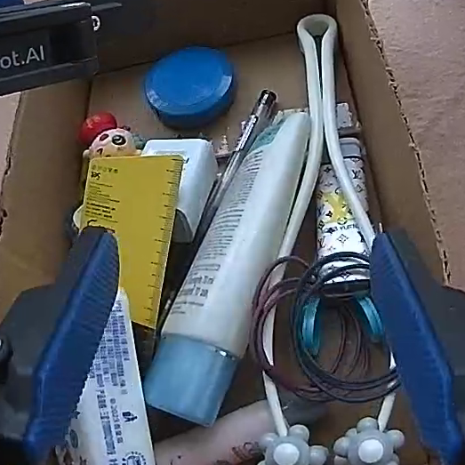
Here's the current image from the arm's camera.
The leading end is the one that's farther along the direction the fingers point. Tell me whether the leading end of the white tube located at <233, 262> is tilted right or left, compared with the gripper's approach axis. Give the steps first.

Ends: upper <294, 107>; lower <169, 413>
Axis, lower to upper (right, down, forward): (0.36, -0.86, 0.37)
Fingers: (0.01, -0.48, 0.87)
Result: right

